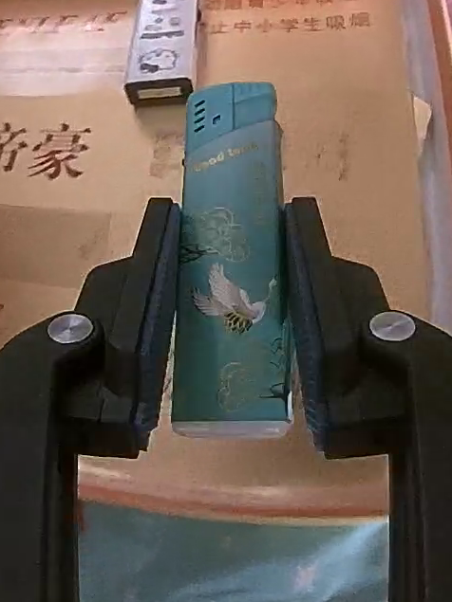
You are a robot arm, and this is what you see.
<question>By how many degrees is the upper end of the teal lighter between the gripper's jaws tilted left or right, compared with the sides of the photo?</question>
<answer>Right by 1°</answer>
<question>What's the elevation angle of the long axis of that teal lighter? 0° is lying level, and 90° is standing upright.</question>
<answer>5°</answer>
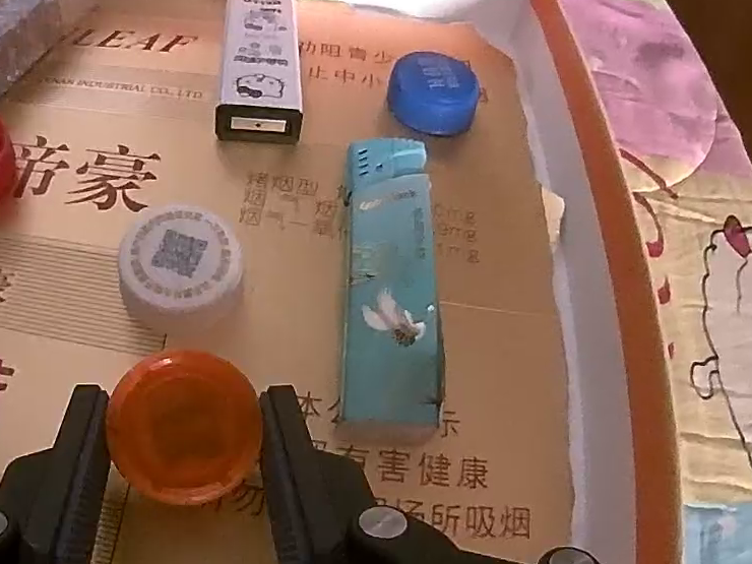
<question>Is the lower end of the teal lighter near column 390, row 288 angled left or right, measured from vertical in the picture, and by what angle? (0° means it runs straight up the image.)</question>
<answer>0°</answer>
